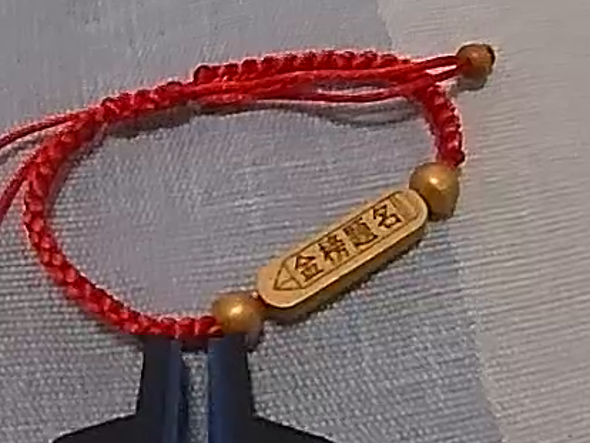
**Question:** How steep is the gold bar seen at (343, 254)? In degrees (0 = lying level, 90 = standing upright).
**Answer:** 1 degree

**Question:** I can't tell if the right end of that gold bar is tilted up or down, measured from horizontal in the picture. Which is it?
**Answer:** Up

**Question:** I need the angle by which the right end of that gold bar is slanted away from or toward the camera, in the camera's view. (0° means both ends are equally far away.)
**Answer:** Away from the camera by 20 degrees

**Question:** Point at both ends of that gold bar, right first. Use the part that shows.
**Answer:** (423, 201) and (263, 305)

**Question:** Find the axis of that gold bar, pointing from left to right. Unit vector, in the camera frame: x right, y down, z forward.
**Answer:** [0.81, -0.50, 0.32]

